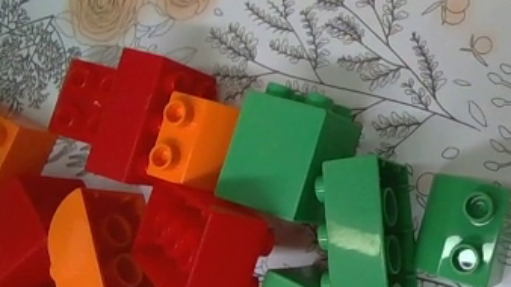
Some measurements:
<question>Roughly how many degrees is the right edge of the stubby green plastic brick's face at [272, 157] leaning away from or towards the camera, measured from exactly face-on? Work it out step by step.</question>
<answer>Normal (right, down, forward): x=-0.52, y=-0.15, z=-0.84
Result: 30 deg towards</answer>
